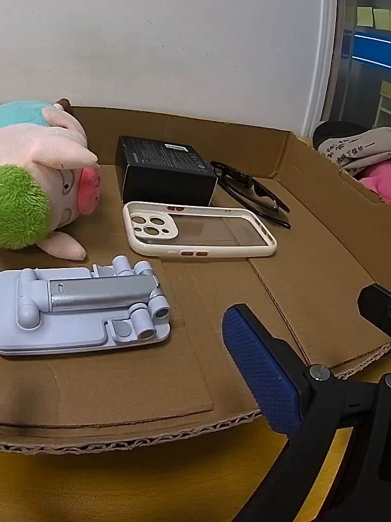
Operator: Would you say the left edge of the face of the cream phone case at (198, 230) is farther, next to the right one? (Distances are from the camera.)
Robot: no
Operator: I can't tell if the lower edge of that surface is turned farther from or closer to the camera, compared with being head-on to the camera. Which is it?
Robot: closer to the camera
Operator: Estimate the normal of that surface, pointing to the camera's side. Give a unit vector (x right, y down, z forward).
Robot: [0.29, -0.74, -0.61]
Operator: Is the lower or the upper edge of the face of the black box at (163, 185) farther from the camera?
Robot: the lower edge
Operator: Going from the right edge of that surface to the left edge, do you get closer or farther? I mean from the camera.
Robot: closer
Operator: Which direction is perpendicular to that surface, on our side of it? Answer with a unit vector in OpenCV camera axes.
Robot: [0.27, 0.62, -0.74]
